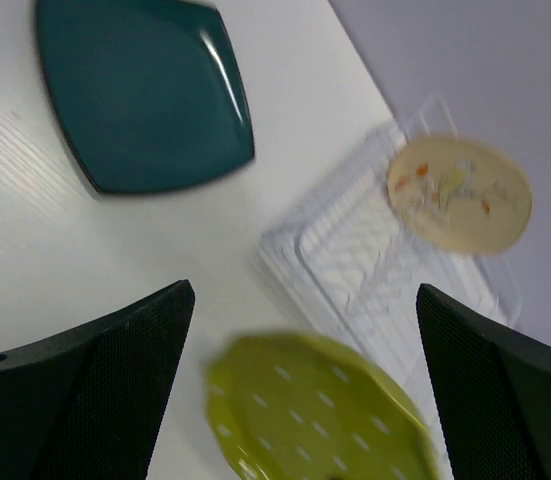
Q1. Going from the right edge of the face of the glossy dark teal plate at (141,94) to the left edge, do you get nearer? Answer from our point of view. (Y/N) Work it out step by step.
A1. Normal (right, down, forward): [0.52, -0.04, -0.85]
Result: Y

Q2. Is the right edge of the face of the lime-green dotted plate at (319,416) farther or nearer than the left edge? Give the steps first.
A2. Normal (right, down, forward): [-0.50, 0.25, -0.83]
Result: nearer

